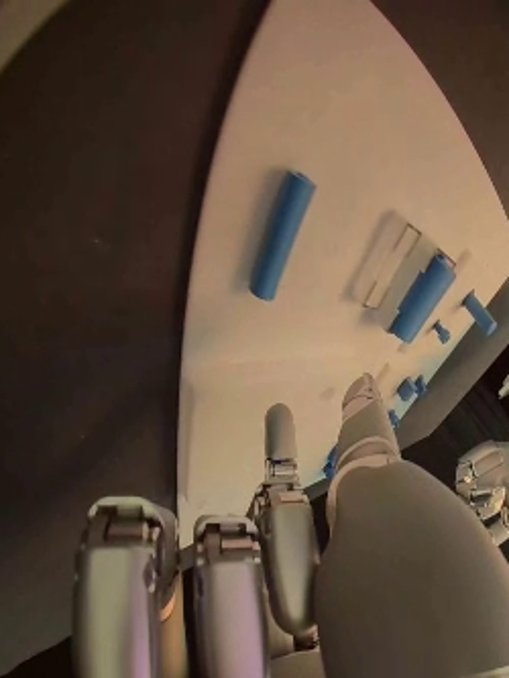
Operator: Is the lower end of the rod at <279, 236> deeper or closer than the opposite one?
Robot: Deeper.
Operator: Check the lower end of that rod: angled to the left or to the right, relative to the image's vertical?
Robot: Left.
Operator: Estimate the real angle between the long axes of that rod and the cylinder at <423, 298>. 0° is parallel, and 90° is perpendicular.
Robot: 9°.
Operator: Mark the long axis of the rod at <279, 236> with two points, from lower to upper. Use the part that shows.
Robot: <258, 297> and <303, 174>
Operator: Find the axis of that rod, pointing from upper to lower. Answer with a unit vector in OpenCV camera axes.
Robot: [-0.31, 0.84, 0.45]
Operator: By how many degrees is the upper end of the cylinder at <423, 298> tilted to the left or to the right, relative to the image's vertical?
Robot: 33° right.
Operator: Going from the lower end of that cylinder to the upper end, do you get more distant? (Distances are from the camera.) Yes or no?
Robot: No.
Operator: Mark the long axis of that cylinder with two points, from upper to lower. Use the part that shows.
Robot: <449, 258> and <397, 338>
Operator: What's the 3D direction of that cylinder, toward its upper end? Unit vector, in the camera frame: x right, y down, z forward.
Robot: [0.26, -0.77, -0.58]
